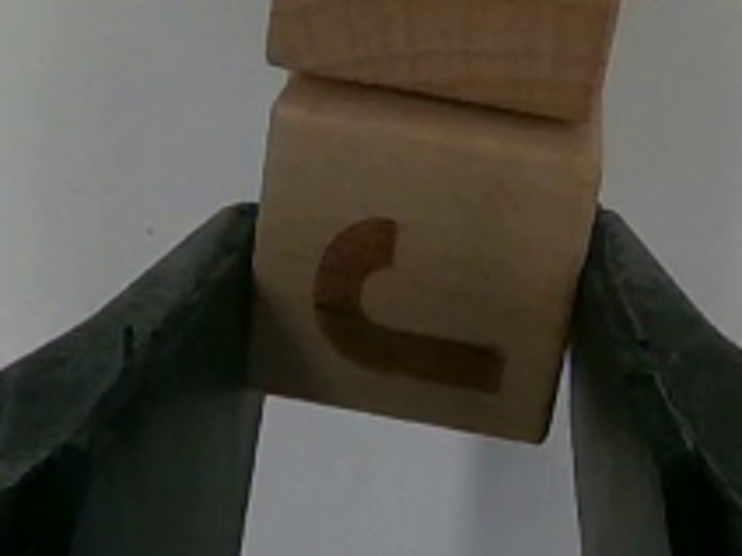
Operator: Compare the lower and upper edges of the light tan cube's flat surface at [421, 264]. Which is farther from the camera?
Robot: The lower edge
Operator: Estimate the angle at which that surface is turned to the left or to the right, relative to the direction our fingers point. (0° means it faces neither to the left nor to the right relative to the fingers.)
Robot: To the left by 2 degrees
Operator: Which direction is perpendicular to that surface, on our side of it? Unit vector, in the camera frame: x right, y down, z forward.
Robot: [-0.10, 0.37, -0.92]
